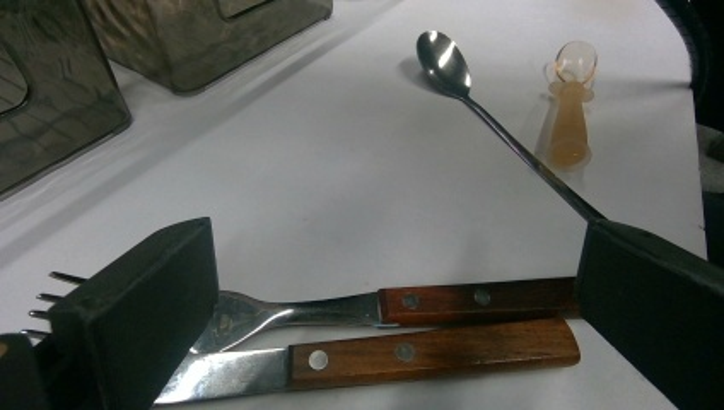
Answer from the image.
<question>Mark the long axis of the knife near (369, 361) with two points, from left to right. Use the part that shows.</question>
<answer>(158, 380) and (575, 340)</answer>
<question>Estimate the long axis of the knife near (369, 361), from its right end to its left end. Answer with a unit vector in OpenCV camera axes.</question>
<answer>(-0.99, 0.05, -0.10)</answer>
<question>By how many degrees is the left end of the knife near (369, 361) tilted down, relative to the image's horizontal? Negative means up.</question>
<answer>5</answer>
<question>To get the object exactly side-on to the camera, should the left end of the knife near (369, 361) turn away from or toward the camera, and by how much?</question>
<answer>Turn it 7° away from the camera</answer>
